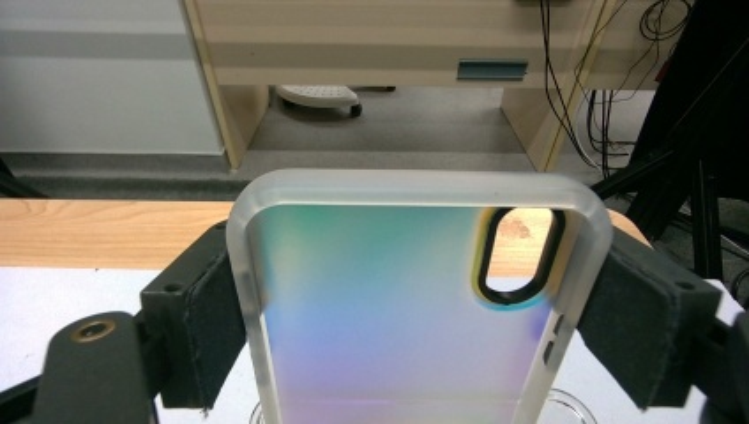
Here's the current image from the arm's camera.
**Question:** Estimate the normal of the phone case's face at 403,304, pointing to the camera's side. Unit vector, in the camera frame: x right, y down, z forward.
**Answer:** x=0.01, y=0.49, z=-0.87

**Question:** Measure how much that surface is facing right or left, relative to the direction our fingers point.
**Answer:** 0°

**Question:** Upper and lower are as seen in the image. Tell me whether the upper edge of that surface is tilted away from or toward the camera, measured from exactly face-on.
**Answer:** toward

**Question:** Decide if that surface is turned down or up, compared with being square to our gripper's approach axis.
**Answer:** down

